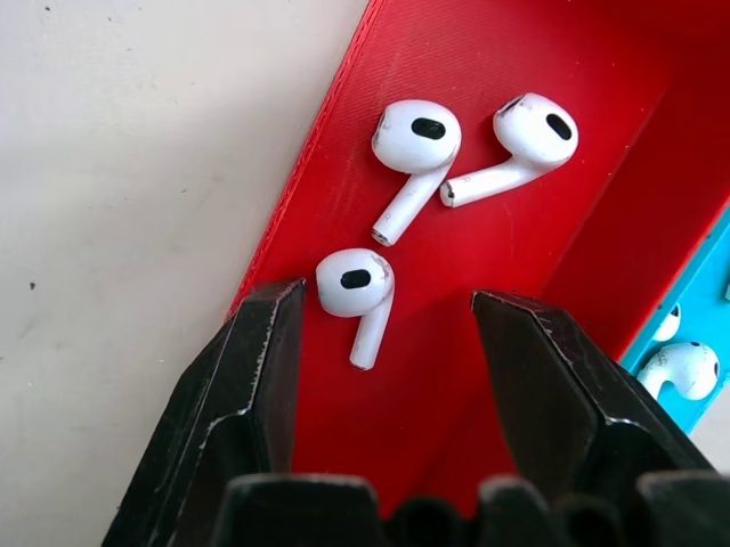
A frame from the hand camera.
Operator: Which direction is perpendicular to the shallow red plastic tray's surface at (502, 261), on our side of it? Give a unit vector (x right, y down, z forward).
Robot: (0.18, 0.25, -0.95)
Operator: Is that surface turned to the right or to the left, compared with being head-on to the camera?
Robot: Right.
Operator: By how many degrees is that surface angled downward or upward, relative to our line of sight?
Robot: Down by 15 deg.
